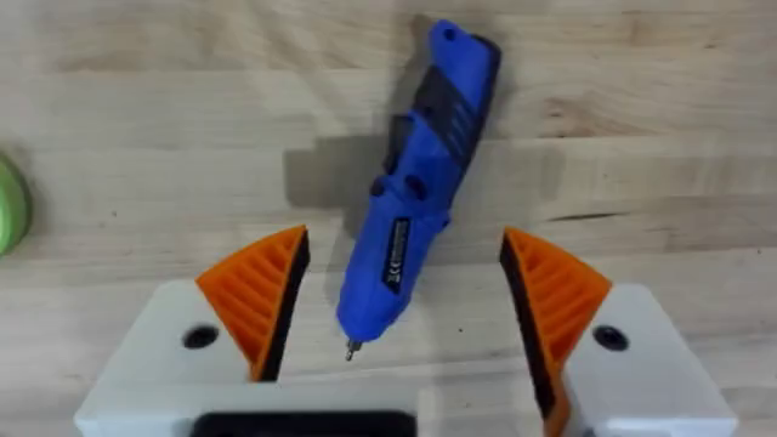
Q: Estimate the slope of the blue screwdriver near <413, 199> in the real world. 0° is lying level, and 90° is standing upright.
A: 7°
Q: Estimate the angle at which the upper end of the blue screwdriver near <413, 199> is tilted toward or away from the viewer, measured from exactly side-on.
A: toward by 10°
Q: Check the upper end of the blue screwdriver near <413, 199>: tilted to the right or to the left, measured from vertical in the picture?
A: right
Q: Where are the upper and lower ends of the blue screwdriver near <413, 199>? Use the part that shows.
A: <480, 33> and <348, 360>
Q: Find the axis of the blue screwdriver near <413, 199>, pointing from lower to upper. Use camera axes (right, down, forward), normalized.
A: [0.36, -0.91, -0.21]
